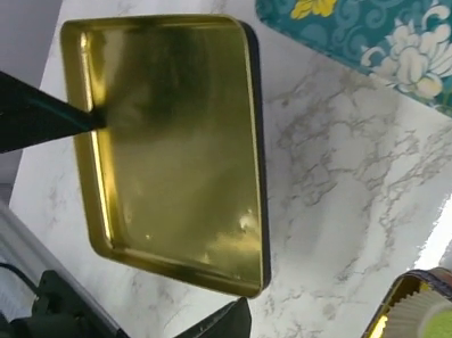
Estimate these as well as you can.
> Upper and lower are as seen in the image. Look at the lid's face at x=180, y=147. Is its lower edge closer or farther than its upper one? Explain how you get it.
Normal (right, down, forward): (-0.67, 0.17, -0.72)
Result: farther
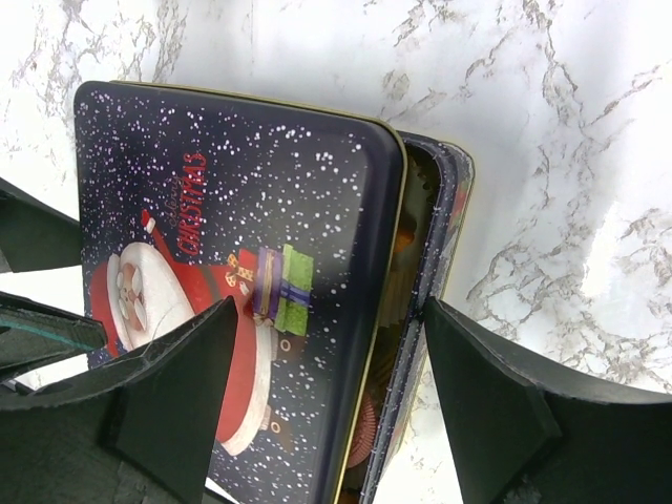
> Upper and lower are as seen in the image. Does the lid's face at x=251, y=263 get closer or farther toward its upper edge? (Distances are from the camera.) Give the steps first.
Normal (right, down, forward): (-0.52, 0.17, -0.84)
Result: closer
